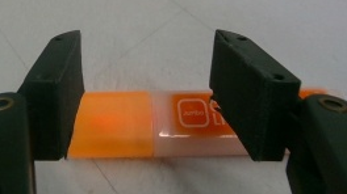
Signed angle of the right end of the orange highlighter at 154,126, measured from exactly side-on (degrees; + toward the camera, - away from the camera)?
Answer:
-1
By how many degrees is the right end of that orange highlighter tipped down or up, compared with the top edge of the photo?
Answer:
down by 3°
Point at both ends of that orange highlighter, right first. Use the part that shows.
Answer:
244,130 and 70,122
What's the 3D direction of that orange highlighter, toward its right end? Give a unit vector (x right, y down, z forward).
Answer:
[1.00, 0.02, 0.08]
